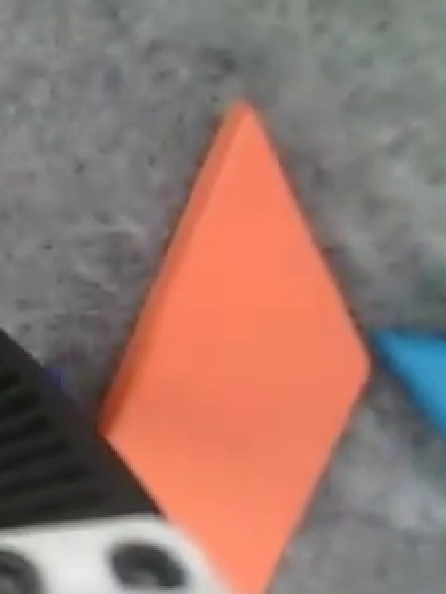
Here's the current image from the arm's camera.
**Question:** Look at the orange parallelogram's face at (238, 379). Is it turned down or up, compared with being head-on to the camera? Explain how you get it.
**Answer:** Normal (right, down, forward): [0.21, 0.30, -0.93]
Result: Down

